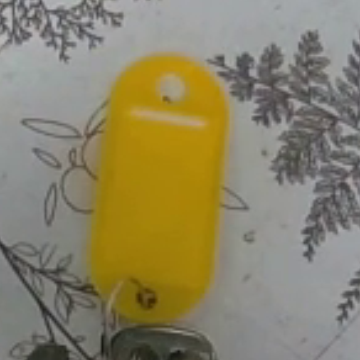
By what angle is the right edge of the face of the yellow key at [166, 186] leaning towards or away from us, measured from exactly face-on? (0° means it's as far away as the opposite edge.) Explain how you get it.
Normal (right, down, forward): (0.18, -0.31, -0.93)
Result: 10° away

